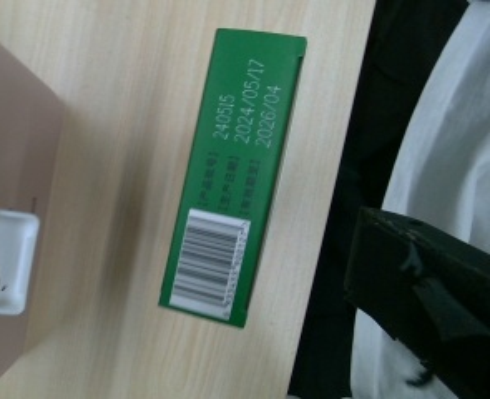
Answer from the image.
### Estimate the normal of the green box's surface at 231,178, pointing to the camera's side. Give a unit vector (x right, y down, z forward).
[0.11, -0.01, -0.99]

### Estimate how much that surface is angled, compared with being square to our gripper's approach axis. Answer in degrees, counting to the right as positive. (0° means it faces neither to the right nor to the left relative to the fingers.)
-11

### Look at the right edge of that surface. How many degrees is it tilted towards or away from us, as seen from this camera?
Away from us by 4 degrees

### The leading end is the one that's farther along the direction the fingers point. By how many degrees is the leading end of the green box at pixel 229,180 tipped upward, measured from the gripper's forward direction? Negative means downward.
74

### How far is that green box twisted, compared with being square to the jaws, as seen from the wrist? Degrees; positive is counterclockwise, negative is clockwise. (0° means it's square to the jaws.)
-12

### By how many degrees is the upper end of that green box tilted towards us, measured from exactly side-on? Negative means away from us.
-5

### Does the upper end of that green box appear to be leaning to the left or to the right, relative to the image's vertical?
To the right

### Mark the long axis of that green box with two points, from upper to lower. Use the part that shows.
261,31 and 199,317

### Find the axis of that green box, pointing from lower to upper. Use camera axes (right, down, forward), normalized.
[0.20, -0.98, 0.03]

